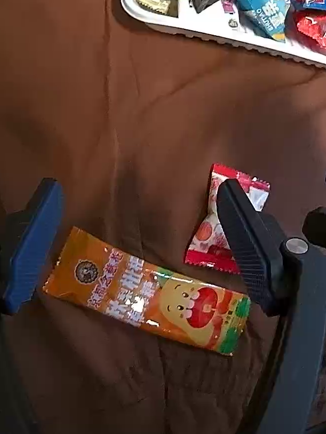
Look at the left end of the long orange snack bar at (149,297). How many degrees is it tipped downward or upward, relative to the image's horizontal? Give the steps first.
Ends: left (57,255); right (245,328)
Result: 21° up

